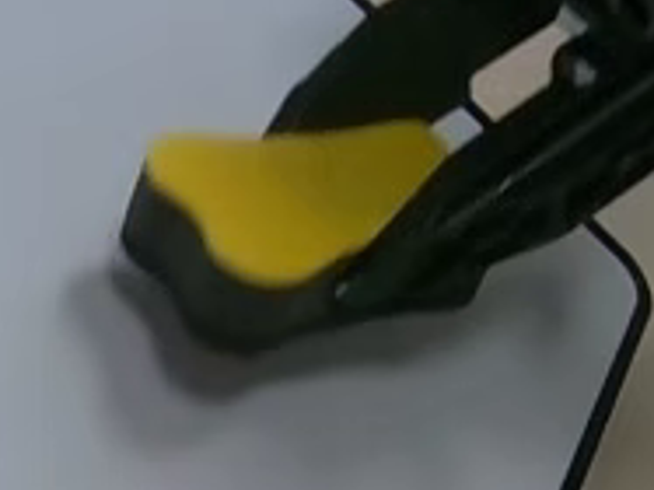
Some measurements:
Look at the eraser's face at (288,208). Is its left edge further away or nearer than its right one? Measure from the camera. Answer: nearer
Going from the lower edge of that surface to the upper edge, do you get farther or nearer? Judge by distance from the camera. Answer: farther
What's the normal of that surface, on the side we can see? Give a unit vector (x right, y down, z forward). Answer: [0.39, -0.70, -0.61]
